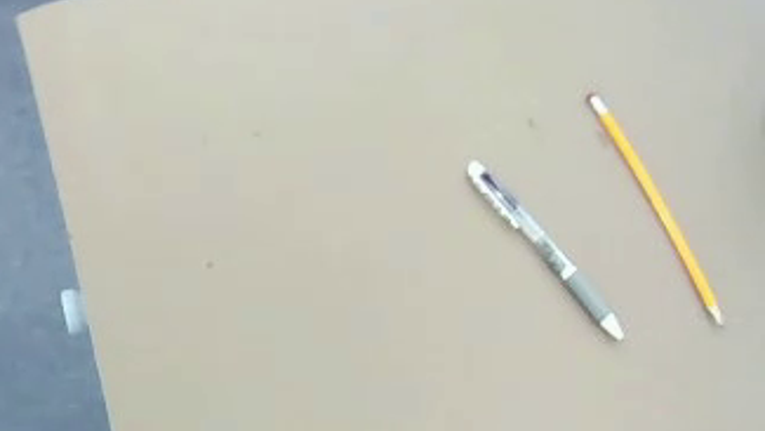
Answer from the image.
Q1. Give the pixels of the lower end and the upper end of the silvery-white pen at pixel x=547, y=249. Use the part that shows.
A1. x=622, y=338 and x=468, y=164

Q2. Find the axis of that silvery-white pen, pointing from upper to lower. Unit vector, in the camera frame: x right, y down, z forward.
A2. x=0.67, y=0.70, z=-0.26

